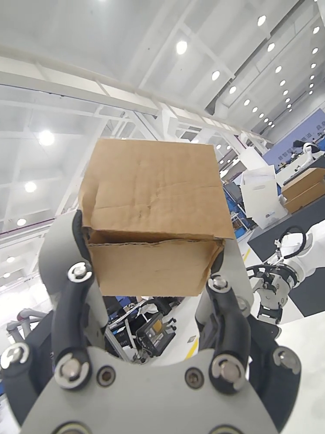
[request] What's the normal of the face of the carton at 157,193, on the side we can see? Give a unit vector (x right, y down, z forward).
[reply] [0.08, -0.57, -0.82]
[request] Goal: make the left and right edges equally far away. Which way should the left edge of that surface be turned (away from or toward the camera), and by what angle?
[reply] Turn it away from the camera by 5°
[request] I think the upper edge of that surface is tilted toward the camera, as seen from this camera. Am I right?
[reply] No
